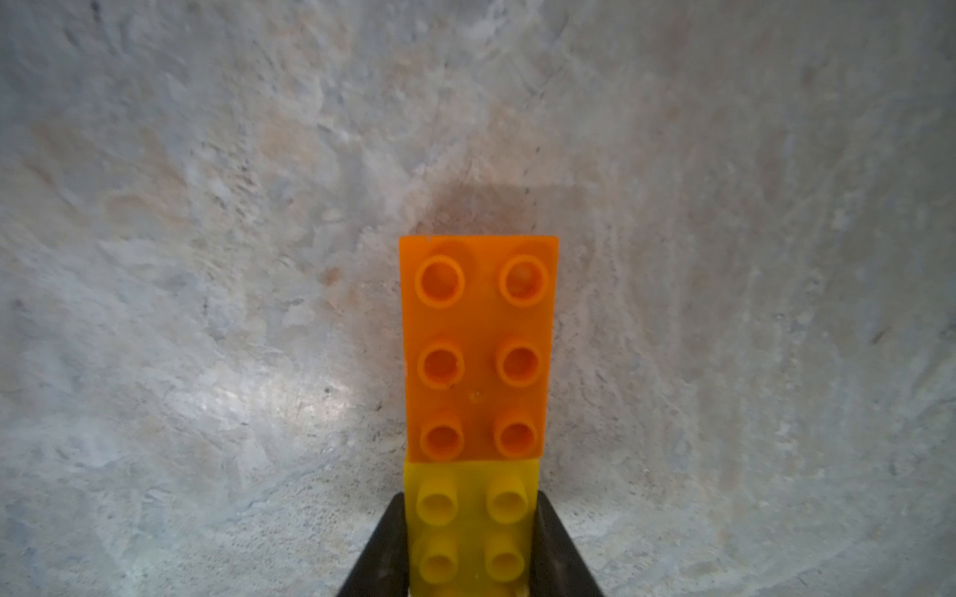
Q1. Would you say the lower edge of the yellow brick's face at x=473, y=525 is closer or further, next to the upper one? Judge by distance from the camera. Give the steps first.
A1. Normal (right, down, forward): [0.08, 0.14, -0.99]
Result: further

